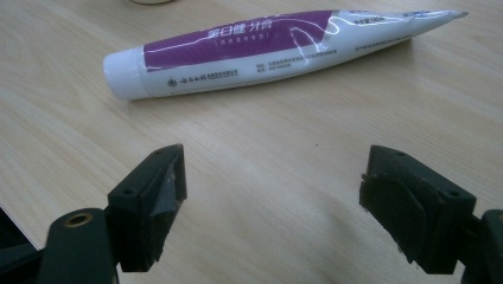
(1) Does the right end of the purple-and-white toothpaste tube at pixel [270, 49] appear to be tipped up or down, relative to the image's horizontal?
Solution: Up
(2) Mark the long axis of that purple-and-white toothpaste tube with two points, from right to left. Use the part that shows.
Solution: [466, 14] and [106, 80]
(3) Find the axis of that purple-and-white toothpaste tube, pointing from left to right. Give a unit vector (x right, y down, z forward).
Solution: (0.98, -0.18, 0.01)
